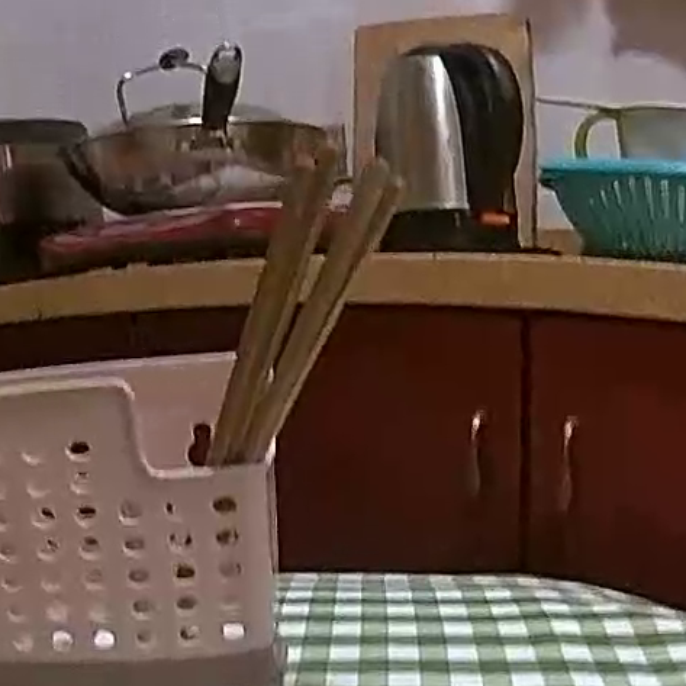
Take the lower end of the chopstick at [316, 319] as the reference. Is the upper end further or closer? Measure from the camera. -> closer
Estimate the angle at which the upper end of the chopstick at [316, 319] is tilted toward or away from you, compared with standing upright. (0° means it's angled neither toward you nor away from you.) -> toward me by 23°
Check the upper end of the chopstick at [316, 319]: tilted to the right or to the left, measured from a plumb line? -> to the right
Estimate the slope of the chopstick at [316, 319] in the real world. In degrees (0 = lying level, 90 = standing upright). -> 56°
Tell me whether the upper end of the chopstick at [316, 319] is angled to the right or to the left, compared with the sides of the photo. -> to the right
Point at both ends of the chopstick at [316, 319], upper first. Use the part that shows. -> [391, 165] and [242, 475]
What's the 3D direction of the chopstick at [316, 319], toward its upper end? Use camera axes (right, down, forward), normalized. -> [0.41, -0.81, -0.41]
